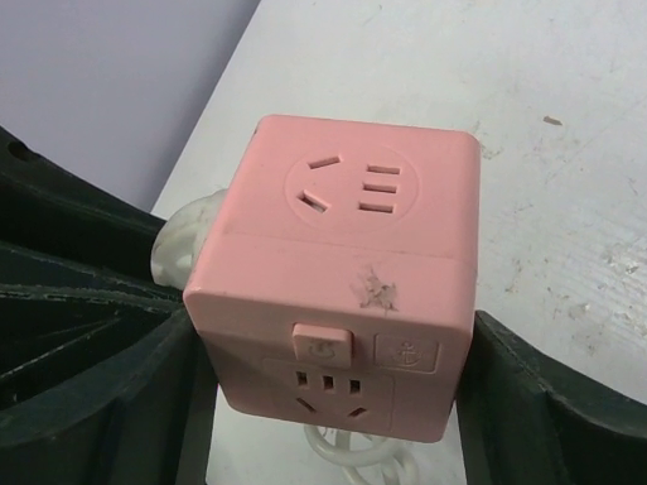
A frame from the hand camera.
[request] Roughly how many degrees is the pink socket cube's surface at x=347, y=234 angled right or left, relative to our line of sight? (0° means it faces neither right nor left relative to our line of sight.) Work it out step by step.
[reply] Normal (right, down, forward): (-0.07, -0.60, -0.80)
Result: 2° left
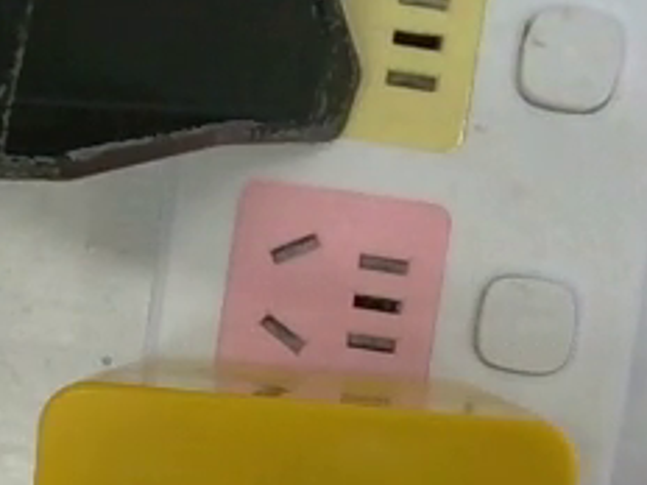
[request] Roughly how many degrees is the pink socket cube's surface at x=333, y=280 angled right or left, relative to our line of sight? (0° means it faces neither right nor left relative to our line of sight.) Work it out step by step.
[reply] Normal (right, down, forward): (-0.01, -0.02, -1.00)
Result: 0°
